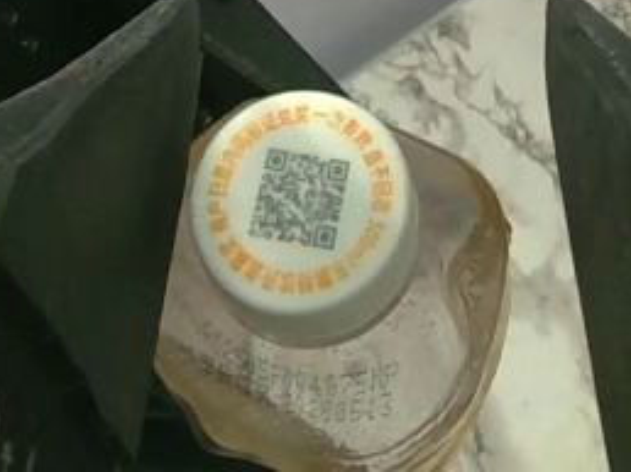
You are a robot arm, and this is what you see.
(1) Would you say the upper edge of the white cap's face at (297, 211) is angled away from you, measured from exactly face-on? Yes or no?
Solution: Yes
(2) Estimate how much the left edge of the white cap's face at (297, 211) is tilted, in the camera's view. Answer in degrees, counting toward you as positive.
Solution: -8
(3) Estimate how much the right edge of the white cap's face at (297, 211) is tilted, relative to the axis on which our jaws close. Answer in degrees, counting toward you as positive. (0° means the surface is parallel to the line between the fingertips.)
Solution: 1
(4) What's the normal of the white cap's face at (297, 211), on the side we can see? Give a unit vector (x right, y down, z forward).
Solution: (-0.12, -0.13, -0.98)
